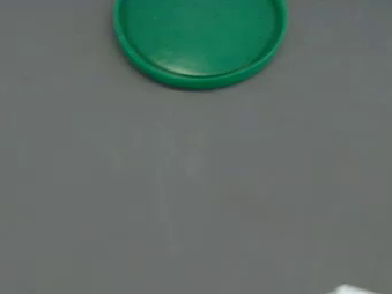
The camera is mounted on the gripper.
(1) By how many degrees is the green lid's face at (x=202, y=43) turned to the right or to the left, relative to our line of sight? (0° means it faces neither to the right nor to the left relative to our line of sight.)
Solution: 5° to the right
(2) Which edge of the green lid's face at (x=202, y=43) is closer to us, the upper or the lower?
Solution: the lower edge
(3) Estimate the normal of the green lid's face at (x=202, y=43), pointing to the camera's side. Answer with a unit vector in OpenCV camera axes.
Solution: [0.06, -0.59, -0.81]
